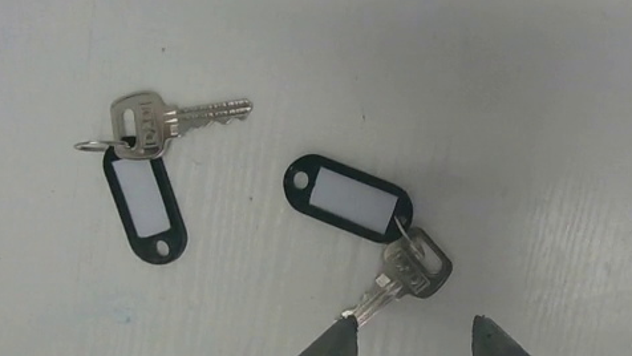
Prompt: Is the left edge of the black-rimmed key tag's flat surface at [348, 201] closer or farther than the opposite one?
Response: Farther.

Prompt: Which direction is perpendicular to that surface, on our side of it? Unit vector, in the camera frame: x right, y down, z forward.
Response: [-0.30, 0.01, -0.95]

